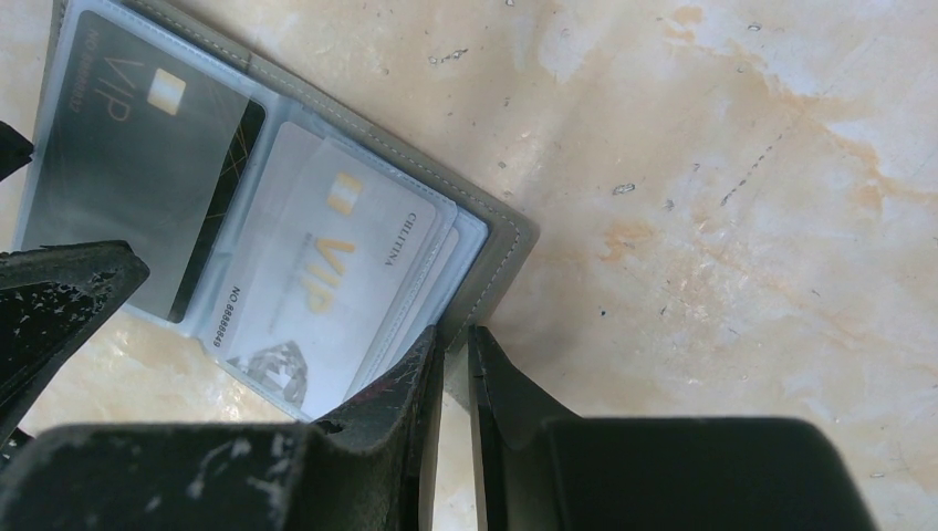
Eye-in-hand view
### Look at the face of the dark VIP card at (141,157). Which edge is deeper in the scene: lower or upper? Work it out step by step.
Normal (right, down, forward): (0.02, 0.37, -0.93)
Result: Lower

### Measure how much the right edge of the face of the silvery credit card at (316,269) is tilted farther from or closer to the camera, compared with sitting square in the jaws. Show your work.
Normal (right, down, forward): (-0.25, 0.21, -0.94)
Line between the fingertips: (1.00, 0.01, 0.01)
Result: 15 degrees closer

